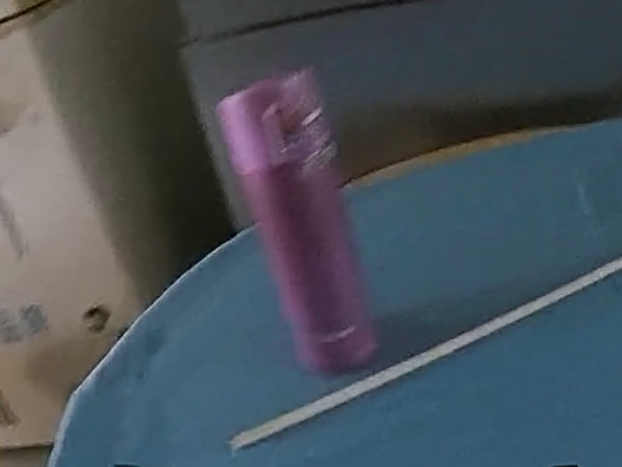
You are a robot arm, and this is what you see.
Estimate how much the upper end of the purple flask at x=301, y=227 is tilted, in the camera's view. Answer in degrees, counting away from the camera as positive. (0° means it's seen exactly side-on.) -30
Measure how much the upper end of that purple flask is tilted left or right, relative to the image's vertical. 16° left.
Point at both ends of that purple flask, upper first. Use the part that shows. x=261, y=80 and x=343, y=374
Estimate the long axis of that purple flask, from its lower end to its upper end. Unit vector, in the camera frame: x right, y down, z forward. x=-0.23, y=-0.84, z=-0.48
